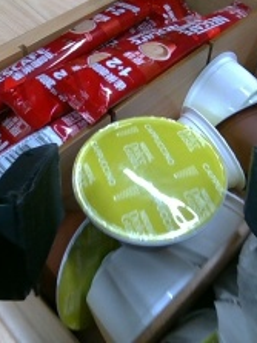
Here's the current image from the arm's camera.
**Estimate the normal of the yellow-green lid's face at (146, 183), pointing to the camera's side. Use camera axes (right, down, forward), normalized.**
(-0.01, -0.53, -0.85)

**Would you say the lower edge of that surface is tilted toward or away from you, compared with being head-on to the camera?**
Toward

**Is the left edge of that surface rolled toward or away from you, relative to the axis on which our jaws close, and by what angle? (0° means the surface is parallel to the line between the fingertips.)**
Away by 1°

